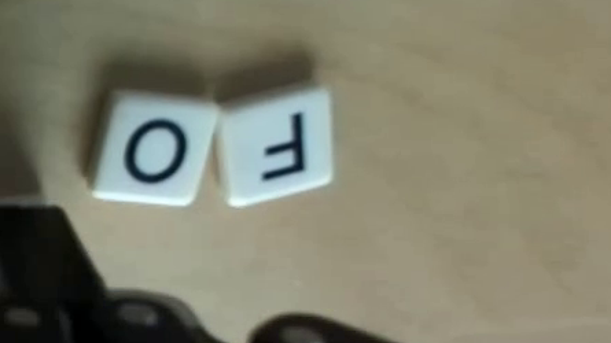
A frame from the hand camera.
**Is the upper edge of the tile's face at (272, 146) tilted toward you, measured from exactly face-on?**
Yes

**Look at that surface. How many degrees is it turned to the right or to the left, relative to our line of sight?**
Right by 28°

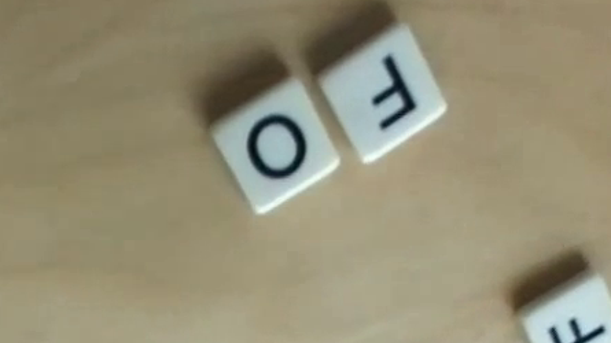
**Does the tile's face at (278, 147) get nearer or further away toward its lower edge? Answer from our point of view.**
Further away

